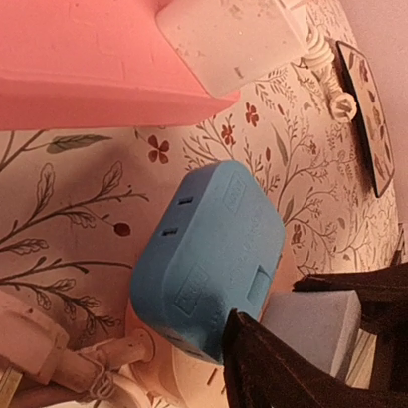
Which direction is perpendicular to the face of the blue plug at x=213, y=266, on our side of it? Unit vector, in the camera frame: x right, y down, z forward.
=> [0.74, -0.11, -0.66]
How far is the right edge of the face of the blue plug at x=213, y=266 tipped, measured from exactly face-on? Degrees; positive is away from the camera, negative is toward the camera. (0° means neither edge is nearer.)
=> 50
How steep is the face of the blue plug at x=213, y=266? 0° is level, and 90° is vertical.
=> 2 degrees
